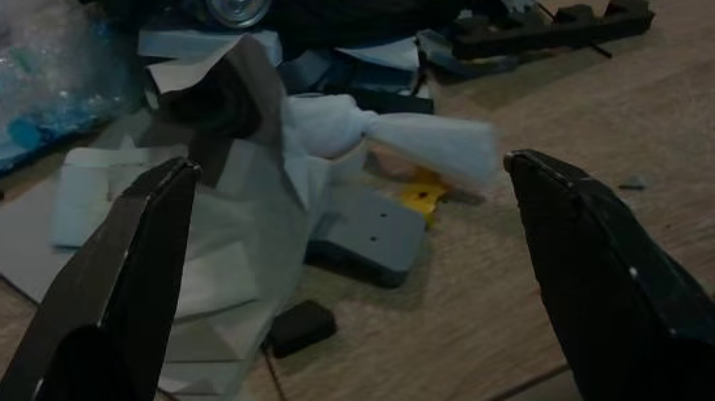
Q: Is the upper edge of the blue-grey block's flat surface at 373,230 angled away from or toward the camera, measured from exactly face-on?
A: Away.
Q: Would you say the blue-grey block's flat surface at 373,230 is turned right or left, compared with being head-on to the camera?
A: Right.
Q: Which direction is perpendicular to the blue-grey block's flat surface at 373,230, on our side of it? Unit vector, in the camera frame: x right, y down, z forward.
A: (0.13, -0.64, -0.76)
